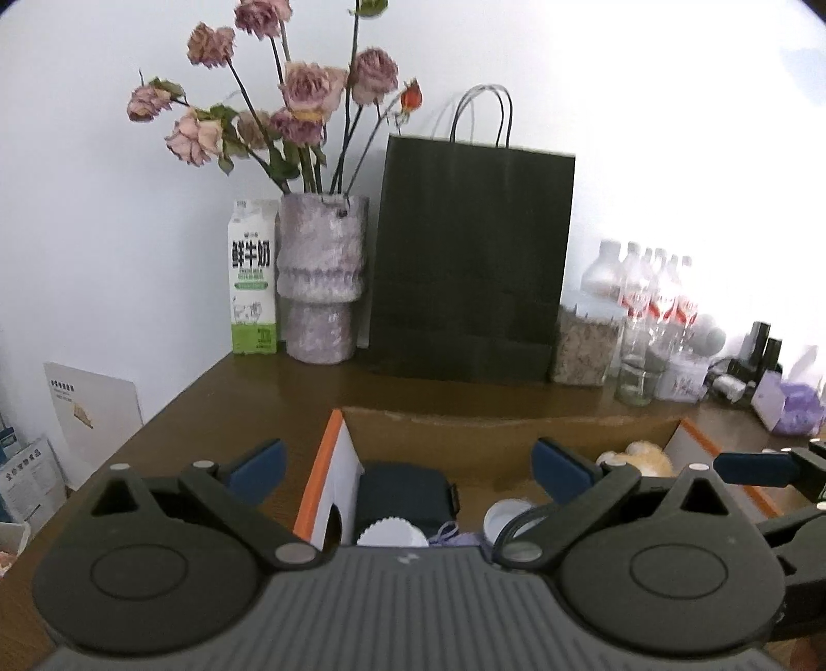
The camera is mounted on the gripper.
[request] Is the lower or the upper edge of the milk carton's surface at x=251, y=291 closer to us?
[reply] upper
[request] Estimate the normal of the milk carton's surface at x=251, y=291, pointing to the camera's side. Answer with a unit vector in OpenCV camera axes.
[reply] (0.20, 0.30, -0.93)
